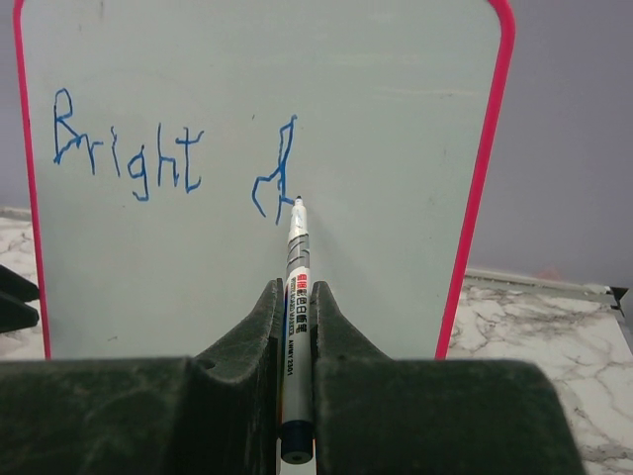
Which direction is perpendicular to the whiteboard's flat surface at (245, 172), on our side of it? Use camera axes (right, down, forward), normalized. (-0.31, 0.22, -0.92)
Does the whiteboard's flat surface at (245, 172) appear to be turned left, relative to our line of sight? yes
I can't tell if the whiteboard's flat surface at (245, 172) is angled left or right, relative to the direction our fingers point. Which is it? left
